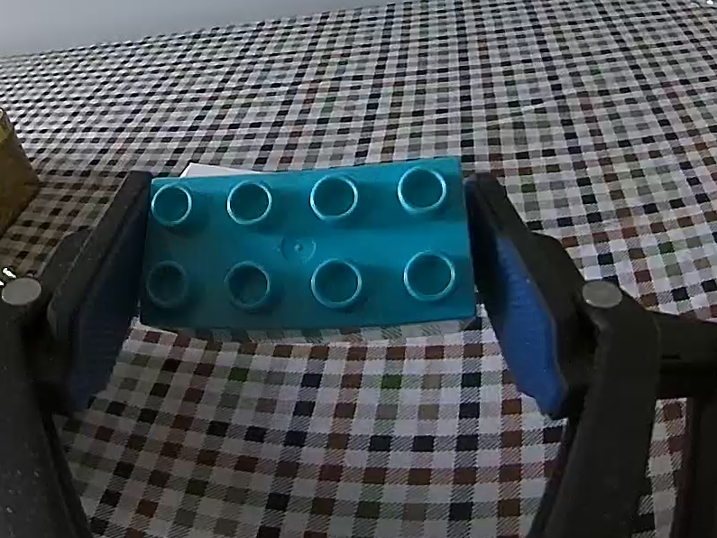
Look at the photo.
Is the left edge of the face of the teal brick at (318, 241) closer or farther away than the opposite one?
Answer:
farther away
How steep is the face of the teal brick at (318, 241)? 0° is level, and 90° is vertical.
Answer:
33°
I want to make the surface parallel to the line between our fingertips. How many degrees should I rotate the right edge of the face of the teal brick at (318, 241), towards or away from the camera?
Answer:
turn it away from the camera by 11°
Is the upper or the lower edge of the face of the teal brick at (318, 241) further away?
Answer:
the upper edge
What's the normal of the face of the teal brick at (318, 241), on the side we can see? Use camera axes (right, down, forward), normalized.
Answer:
[-0.09, -0.14, -0.99]
